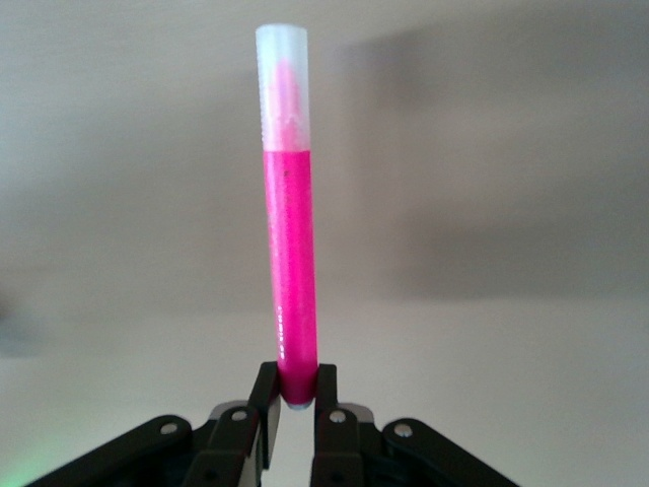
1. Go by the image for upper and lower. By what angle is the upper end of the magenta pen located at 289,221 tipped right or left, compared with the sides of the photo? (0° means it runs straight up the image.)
left by 2 degrees
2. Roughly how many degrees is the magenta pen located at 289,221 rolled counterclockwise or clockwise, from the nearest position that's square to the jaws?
0 degrees
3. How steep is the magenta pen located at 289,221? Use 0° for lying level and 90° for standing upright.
17 degrees
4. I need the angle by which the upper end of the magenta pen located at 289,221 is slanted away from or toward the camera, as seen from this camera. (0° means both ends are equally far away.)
toward by 14 degrees
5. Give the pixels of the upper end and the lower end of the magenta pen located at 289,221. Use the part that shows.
281,24 and 297,407
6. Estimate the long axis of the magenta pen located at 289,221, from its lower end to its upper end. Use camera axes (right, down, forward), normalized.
(-0.02, -0.97, -0.25)
